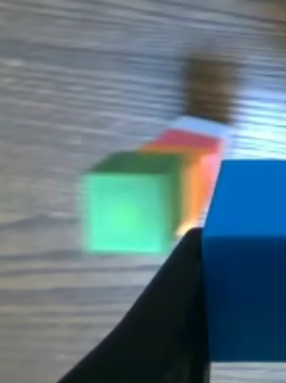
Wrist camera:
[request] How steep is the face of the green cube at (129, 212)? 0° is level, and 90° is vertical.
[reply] 2°.
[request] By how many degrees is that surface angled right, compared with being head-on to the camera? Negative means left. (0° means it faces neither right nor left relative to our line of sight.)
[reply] -18
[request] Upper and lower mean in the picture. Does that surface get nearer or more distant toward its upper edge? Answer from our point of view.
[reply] Nearer.
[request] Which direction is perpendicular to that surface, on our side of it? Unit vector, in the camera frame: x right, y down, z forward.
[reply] (-0.27, 0.31, -0.91)
